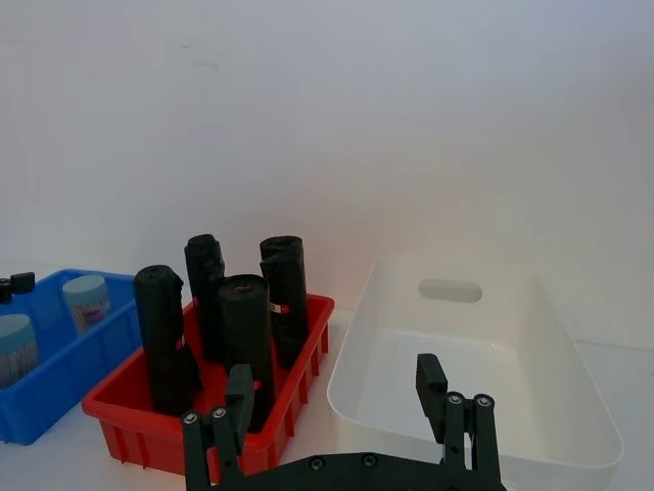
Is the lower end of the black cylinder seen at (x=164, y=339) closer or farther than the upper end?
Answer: farther
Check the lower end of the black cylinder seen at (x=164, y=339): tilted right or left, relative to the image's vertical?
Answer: right
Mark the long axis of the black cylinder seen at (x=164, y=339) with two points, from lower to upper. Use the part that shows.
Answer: (x=178, y=415) and (x=151, y=266)
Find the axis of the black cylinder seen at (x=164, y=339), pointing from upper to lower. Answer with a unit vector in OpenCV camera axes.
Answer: [-0.01, 0.92, 0.40]
